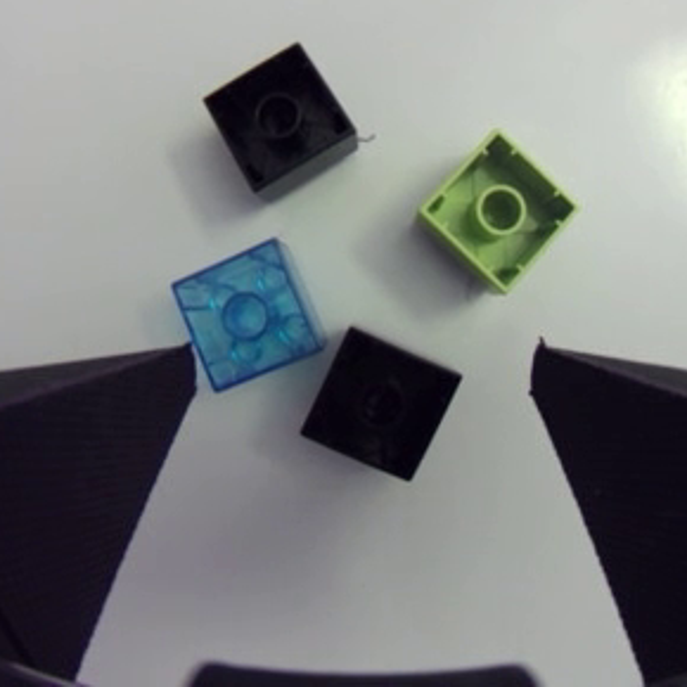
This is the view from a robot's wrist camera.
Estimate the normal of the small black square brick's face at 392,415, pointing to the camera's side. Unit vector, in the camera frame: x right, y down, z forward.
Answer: [-0.05, 0.05, -1.00]
